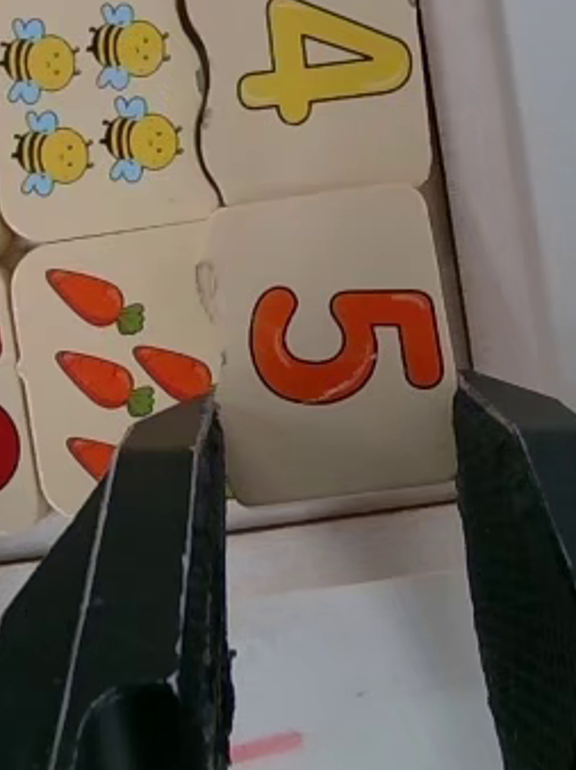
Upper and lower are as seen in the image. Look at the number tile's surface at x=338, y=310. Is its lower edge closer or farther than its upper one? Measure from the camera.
closer
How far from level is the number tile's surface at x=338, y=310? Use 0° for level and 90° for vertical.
16 degrees
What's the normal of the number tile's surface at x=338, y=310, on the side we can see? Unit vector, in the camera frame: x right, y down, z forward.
x=-0.08, y=-0.15, z=-0.99
